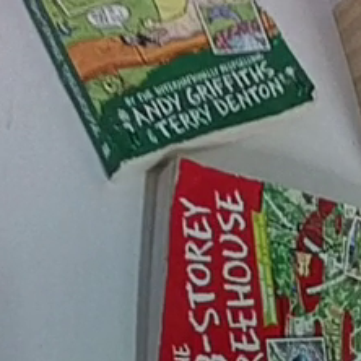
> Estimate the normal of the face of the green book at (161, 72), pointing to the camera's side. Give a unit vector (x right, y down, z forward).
[0.33, -0.40, -0.86]
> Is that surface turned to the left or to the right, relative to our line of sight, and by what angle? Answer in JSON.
{"direction": "right", "degrees": 21}
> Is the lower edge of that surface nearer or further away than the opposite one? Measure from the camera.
Nearer.
